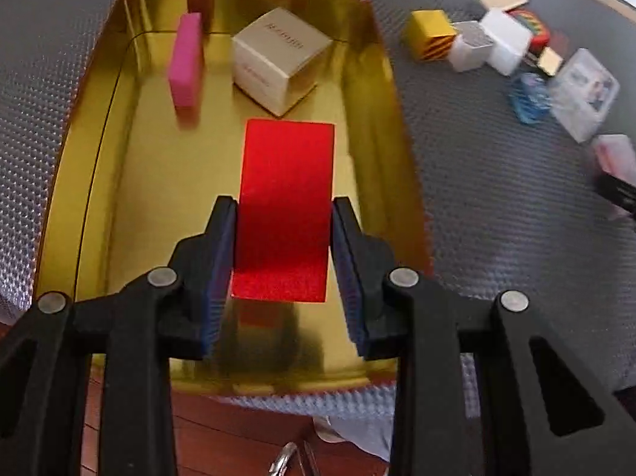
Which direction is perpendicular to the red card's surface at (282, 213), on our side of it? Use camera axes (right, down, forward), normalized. (0.06, 0.06, -1.00)
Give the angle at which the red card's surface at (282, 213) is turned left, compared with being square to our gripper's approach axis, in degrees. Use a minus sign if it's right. 3
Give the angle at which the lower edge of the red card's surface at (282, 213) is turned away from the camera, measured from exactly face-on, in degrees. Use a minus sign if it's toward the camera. 0
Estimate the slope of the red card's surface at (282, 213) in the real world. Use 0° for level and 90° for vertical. 19 degrees.
